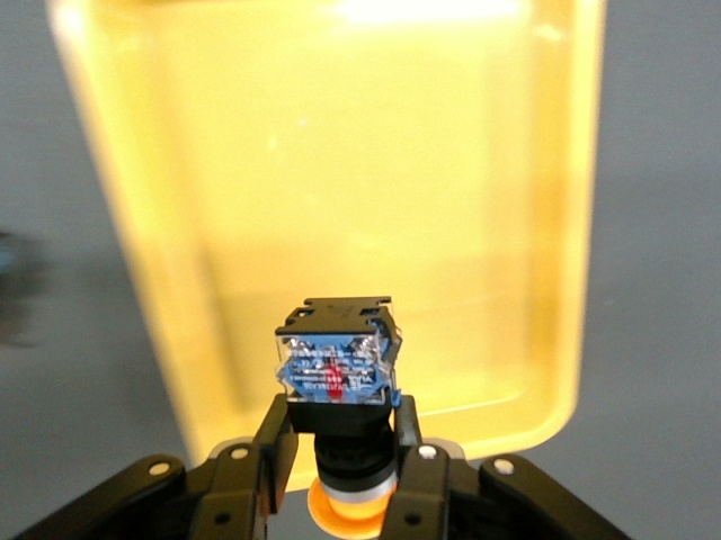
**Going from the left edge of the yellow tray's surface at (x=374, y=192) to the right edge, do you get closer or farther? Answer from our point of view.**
farther

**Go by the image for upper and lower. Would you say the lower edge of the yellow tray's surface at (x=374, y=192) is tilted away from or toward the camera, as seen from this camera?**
away

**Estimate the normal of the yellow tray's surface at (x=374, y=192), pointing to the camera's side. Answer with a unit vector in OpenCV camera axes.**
x=0.11, y=0.33, z=-0.94

